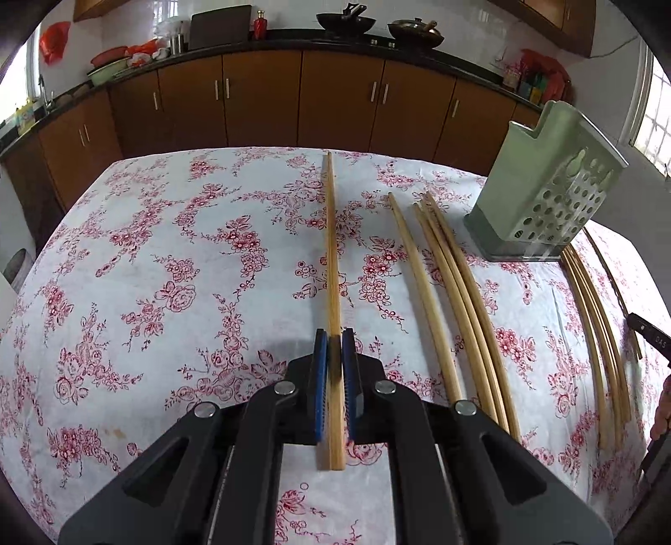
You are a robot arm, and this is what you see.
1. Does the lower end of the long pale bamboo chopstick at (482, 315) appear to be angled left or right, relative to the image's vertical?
right
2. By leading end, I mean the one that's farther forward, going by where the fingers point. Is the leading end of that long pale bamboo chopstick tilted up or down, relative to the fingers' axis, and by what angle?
up by 36°
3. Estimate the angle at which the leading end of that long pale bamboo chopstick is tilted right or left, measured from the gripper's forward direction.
left by 4°
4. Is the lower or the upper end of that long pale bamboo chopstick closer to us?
the lower end
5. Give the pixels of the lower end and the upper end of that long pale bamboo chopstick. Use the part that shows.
(515, 442) and (426, 193)
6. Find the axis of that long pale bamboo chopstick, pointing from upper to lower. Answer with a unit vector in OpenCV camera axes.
(0.07, 0.78, -0.62)
